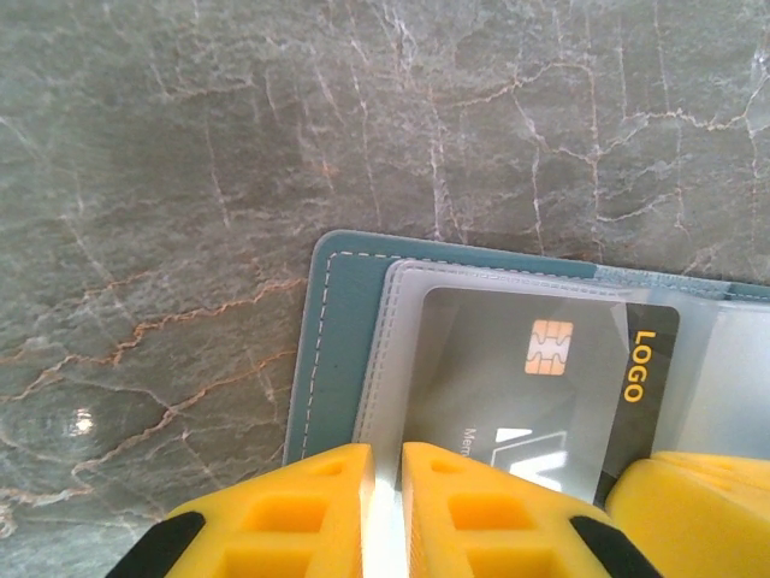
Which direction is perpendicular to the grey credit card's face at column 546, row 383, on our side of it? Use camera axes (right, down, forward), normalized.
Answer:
[0.21, 0.22, -0.95]
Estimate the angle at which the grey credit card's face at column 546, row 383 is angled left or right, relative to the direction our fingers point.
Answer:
13 deg right.
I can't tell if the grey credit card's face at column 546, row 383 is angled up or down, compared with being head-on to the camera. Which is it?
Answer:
Down.
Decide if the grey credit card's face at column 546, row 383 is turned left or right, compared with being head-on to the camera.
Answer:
Right.
